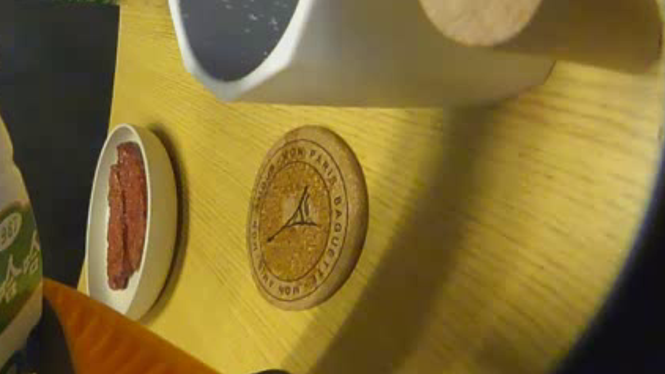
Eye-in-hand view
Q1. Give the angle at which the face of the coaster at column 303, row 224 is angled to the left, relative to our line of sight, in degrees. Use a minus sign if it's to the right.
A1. 56

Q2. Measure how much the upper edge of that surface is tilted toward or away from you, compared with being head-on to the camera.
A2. 0 degrees

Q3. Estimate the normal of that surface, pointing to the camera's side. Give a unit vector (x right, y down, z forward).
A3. (-0.79, -0.01, -0.61)

